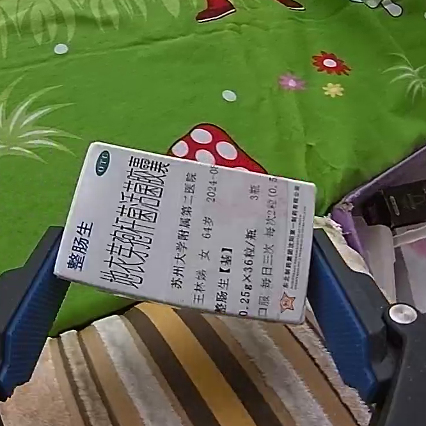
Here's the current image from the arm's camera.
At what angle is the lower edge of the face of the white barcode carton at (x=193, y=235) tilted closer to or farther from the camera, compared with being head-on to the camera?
11 degrees closer
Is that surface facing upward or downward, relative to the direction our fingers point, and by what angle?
42 degrees up
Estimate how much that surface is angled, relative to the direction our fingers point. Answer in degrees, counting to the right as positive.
2
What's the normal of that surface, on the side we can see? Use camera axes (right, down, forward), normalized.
x=0.11, y=-0.25, z=-0.96
